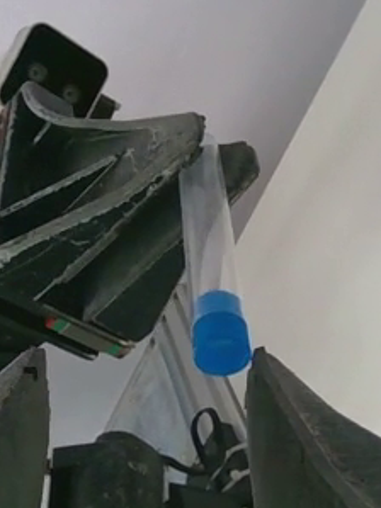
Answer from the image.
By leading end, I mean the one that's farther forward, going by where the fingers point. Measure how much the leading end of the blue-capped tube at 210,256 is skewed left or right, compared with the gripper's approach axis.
1 degree left

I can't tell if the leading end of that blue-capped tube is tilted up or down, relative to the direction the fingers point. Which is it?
down

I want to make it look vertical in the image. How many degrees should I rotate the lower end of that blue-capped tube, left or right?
turn it 6 degrees left

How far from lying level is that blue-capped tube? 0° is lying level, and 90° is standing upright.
3 degrees

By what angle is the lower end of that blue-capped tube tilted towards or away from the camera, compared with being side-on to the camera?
51 degrees towards the camera

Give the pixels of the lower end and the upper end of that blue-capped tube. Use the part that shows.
223,375 and 197,136

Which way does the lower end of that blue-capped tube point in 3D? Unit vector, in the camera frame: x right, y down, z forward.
[0.05, 0.64, -0.76]

